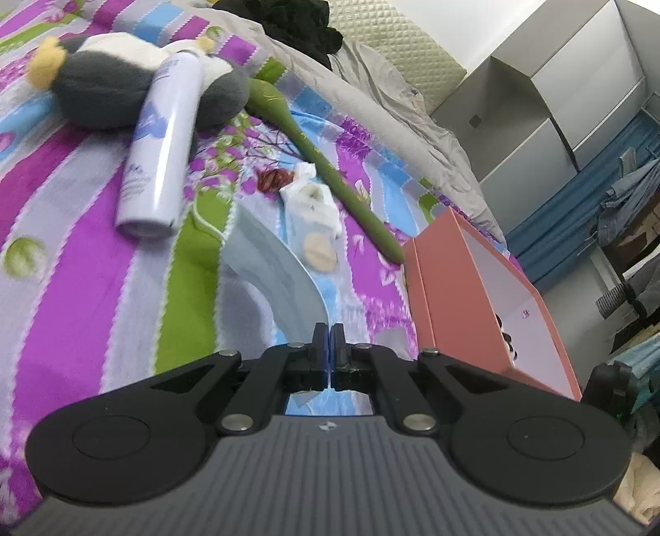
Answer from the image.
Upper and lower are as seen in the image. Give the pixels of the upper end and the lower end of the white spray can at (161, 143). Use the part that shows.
(188, 51) and (146, 238)
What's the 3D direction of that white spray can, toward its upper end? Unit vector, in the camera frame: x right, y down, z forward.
x=-0.07, y=-0.98, z=0.20
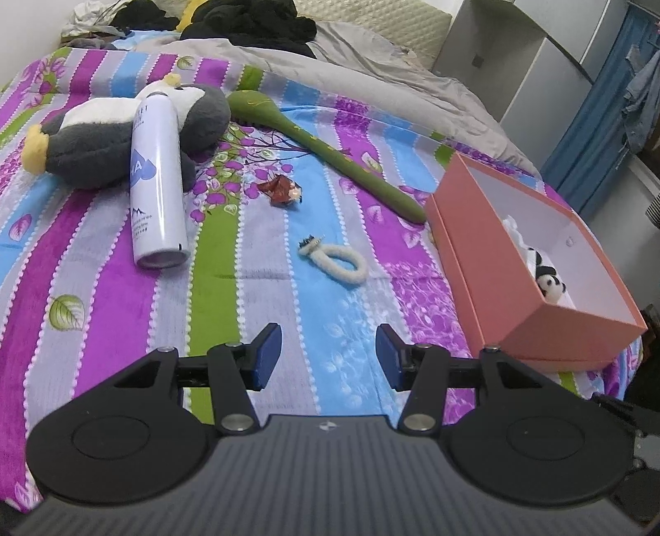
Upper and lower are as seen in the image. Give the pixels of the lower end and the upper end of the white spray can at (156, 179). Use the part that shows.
(163, 267) and (158, 92)
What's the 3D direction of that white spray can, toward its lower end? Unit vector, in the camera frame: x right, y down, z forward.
x=0.27, y=0.94, z=-0.19
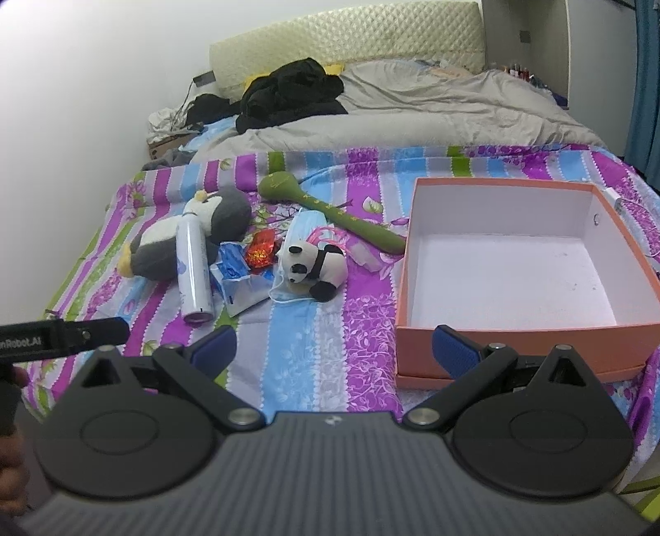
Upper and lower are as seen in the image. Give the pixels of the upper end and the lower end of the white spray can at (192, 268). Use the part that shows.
(188, 212) and (199, 324)
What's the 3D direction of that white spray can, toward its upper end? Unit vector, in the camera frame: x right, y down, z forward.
x=-0.30, y=-0.86, z=0.41
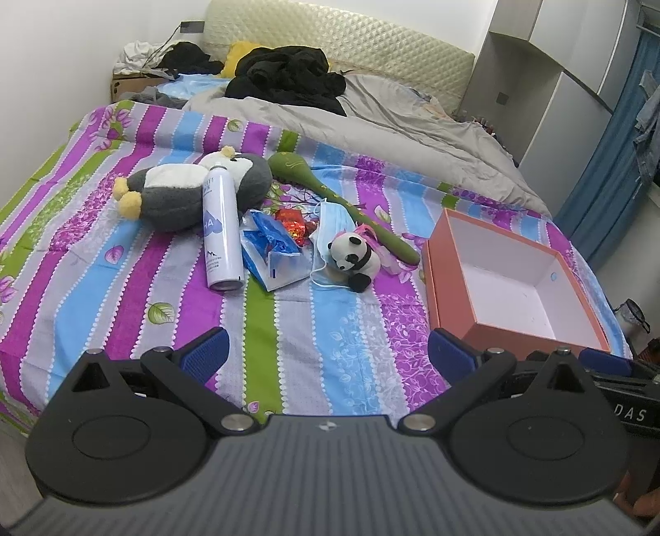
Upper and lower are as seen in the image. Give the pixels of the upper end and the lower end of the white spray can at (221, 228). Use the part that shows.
(218, 166) and (227, 290)
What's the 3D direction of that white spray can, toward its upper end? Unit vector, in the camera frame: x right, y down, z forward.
x=-0.22, y=-0.93, z=0.31
